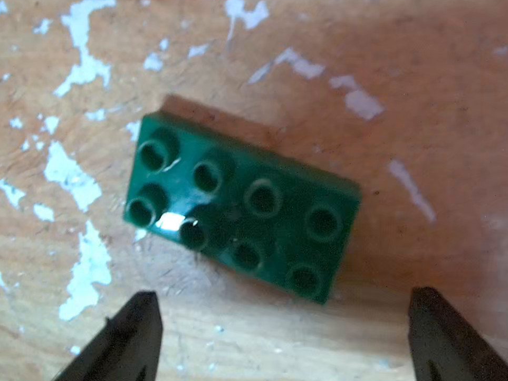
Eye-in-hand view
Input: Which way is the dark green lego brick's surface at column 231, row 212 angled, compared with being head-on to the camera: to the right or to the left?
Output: to the left
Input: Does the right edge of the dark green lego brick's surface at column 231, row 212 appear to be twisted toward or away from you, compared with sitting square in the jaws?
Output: toward me
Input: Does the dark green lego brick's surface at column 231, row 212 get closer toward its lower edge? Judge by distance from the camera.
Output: no
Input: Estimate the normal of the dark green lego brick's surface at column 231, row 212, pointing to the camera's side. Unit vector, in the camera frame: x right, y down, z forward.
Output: x=-0.24, y=0.37, z=-0.90
